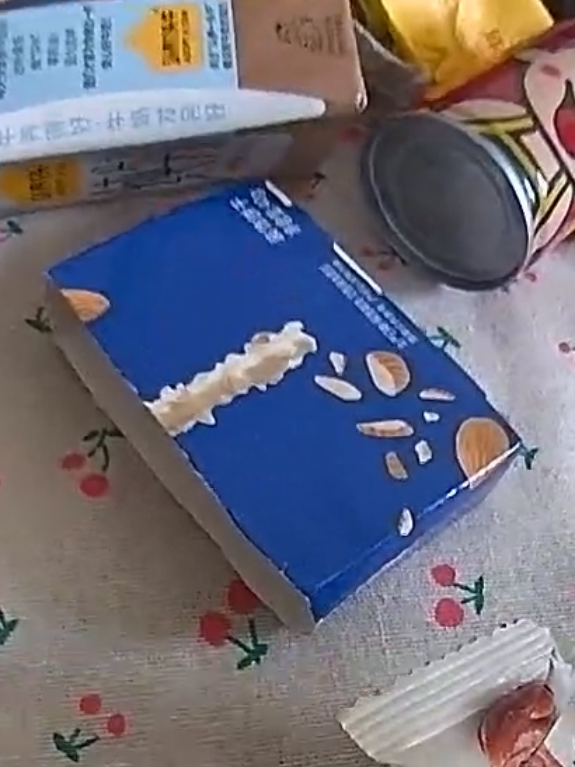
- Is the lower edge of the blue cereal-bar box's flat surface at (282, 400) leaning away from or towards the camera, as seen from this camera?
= towards
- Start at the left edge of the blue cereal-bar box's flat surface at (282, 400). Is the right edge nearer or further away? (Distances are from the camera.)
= further away
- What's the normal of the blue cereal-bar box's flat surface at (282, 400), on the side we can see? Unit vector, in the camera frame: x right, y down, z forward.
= (0.12, -0.59, -0.80)
